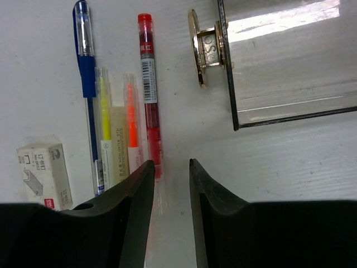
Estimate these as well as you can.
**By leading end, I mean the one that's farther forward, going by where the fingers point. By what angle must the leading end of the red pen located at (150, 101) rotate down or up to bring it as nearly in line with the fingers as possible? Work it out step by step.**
Ends: upper (143, 13); lower (157, 179)
Axis, lower to upper (right, down, forward): x=-0.07, y=-0.98, z=-0.18
Fingers: x=0.00, y=-0.76, z=0.65
Result: turn it 51° down

